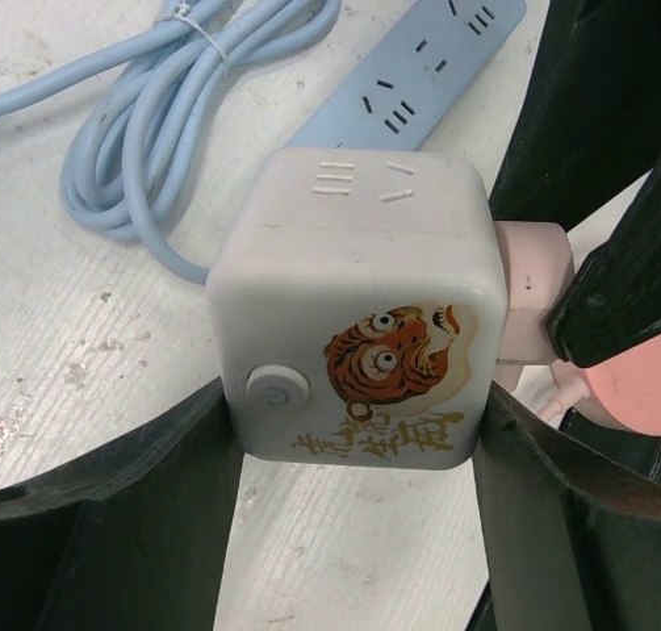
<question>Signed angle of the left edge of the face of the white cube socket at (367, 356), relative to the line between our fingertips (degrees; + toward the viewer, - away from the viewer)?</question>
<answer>0</answer>
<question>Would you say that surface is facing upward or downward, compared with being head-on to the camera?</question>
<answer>down</answer>
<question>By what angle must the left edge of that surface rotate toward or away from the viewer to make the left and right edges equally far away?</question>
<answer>turn it 2° toward the viewer</answer>
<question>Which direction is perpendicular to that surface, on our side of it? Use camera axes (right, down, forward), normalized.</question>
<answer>[-0.08, 0.58, -0.81]</answer>
